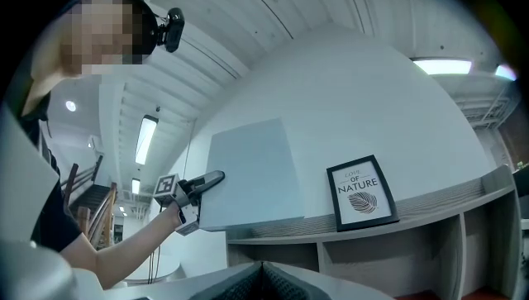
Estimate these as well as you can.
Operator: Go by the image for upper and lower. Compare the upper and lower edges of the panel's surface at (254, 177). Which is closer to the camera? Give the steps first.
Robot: Normal (right, down, forward): x=-0.20, y=-0.67, z=-0.72
Result: lower
